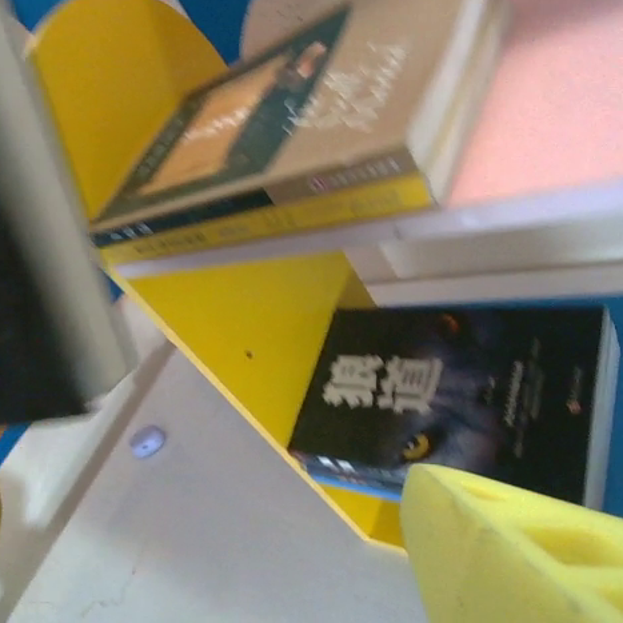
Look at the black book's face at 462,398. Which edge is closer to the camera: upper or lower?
lower
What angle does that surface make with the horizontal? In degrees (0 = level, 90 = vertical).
5 deg
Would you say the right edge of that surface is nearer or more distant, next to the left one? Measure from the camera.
nearer
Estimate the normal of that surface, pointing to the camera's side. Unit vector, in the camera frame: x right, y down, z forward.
x=-0.49, y=-0.58, z=-0.65
